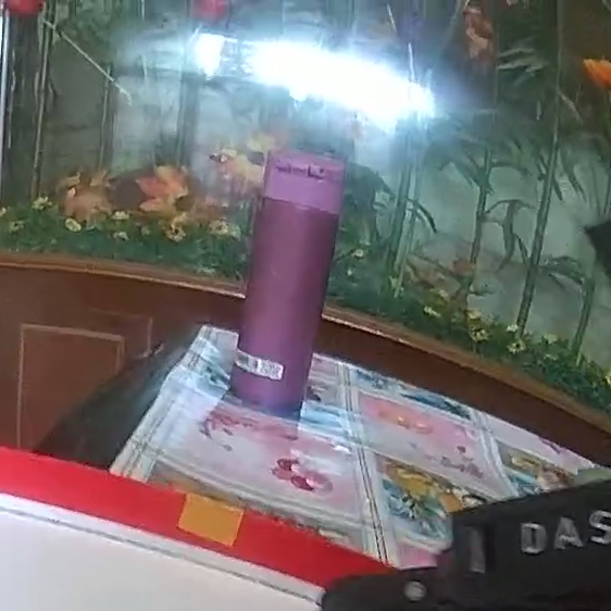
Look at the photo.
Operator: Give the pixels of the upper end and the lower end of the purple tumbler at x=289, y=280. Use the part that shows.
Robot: x=309, y=152 and x=264, y=409
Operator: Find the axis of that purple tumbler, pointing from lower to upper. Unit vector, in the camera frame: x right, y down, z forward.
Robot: (0.23, -0.97, -0.11)
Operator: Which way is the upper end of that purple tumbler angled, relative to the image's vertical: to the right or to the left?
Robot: to the right
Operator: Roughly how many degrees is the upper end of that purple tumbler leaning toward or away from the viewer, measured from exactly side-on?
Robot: toward the viewer by 5 degrees
